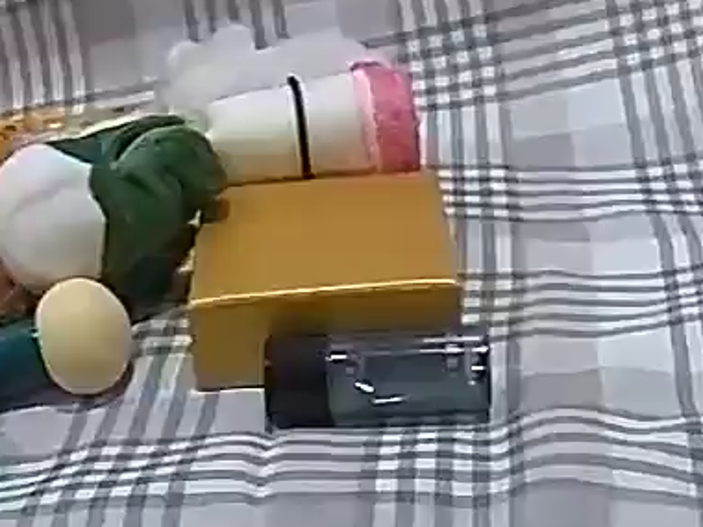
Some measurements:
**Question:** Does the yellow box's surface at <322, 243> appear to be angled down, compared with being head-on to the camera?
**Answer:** No

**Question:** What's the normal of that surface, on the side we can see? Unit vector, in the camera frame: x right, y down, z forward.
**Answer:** [-0.06, -0.87, -0.49]

